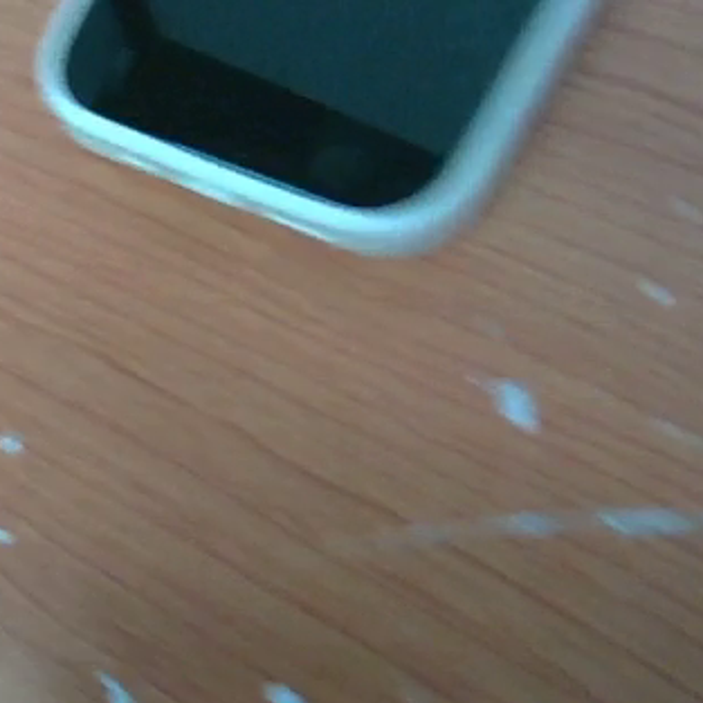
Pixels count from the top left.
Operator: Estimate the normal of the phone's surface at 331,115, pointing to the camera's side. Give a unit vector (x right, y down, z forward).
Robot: [-0.02, -0.30, -0.95]
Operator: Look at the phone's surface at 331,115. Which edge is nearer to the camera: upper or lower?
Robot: Lower.
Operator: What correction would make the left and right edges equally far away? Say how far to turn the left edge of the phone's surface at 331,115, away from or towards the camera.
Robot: Turn it 4° towards the camera.
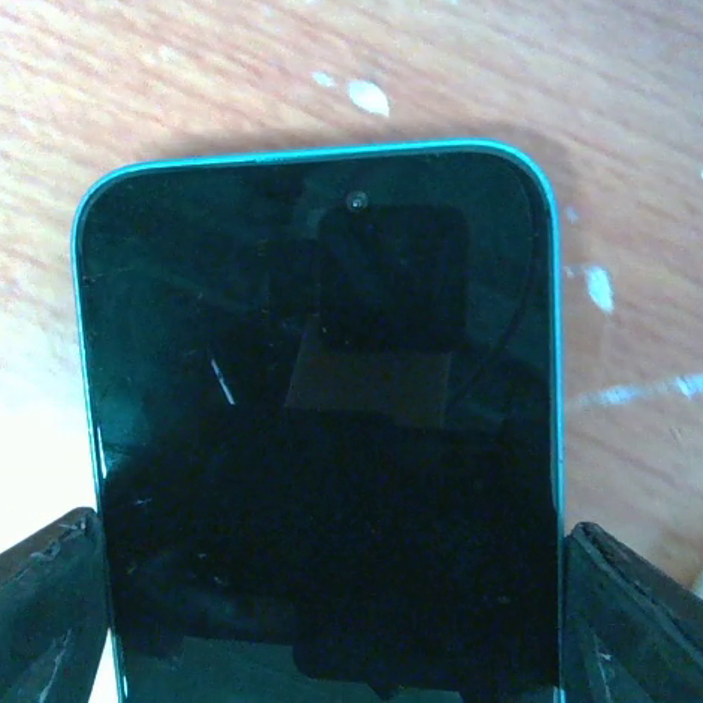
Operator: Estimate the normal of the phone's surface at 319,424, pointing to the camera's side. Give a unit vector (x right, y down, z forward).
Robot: [-0.01, 0.11, -0.99]
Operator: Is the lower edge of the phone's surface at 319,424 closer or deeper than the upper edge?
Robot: Deeper.
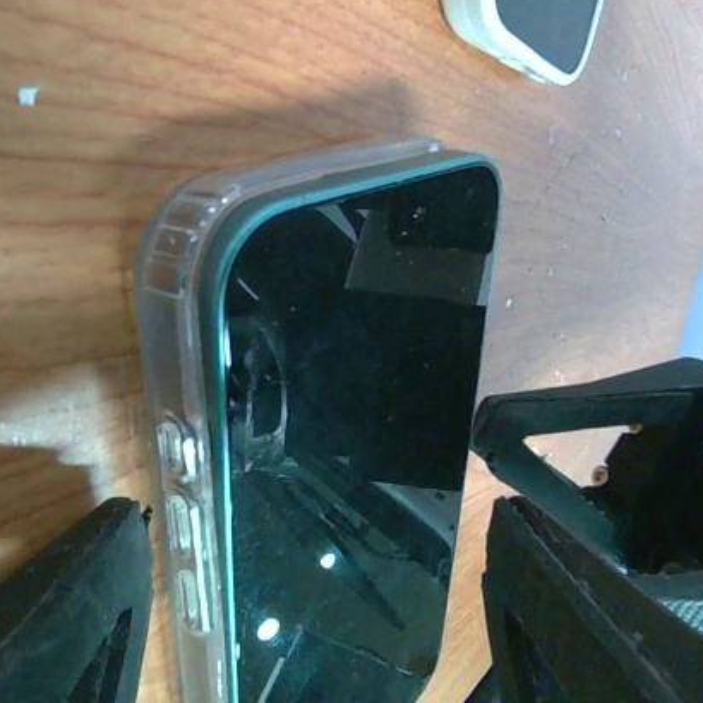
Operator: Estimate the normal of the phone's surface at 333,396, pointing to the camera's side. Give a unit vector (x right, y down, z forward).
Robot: [0.78, 0.29, -0.56]
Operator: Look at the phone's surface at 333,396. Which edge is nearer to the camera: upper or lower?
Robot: Upper.
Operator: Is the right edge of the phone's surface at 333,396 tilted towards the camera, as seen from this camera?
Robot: No.
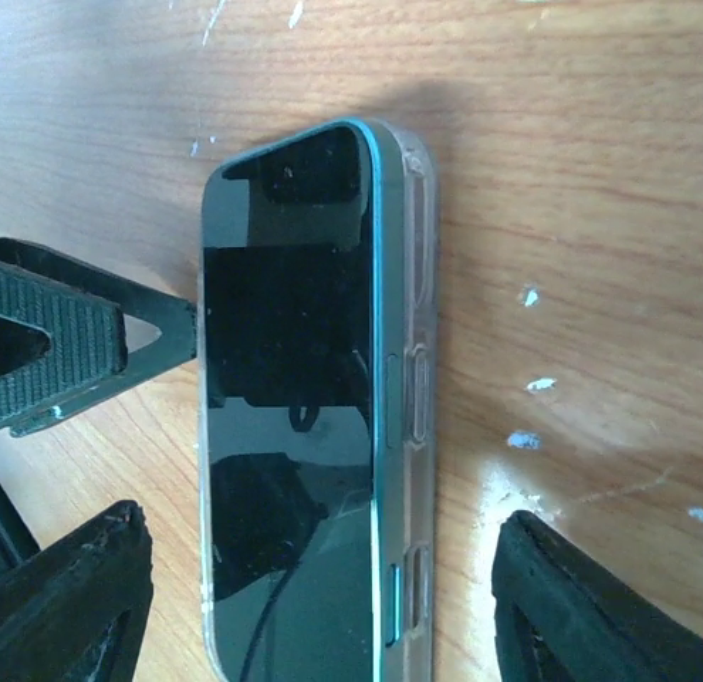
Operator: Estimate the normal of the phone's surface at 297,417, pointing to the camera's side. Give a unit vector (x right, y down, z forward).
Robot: [-0.69, 0.03, -0.73]
